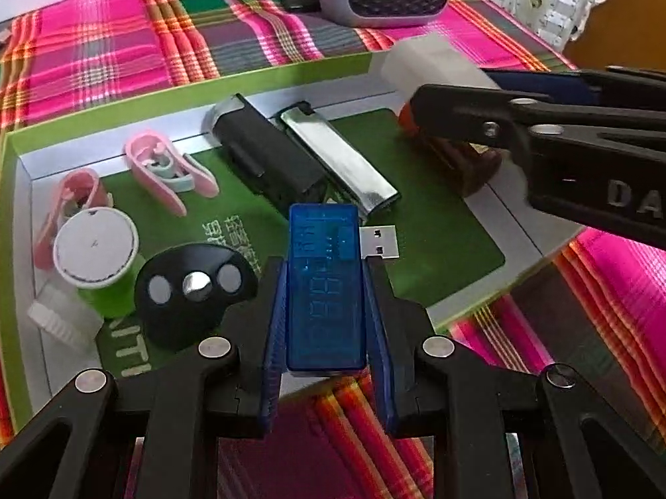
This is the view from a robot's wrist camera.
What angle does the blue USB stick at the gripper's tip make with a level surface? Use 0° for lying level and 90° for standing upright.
8 deg
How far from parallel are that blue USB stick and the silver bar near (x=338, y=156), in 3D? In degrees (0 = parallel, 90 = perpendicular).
41 deg
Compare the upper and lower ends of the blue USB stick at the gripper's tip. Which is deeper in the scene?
the upper end
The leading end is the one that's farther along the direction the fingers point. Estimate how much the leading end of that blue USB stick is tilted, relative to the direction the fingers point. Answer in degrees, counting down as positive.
-40
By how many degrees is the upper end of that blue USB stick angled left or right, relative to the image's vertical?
2 deg right
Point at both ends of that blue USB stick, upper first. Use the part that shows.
(x=329, y=204) and (x=322, y=372)
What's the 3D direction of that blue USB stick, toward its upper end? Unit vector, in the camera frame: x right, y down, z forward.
(0.03, -0.93, 0.38)
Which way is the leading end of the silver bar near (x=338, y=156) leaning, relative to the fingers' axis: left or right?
left
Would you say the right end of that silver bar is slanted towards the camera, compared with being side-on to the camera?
yep
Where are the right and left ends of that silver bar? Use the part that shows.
(x=388, y=207) and (x=287, y=106)
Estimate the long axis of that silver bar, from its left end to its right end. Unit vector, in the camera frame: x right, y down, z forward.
(0.63, 0.72, -0.27)
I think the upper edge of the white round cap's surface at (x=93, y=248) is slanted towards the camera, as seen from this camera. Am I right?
nope
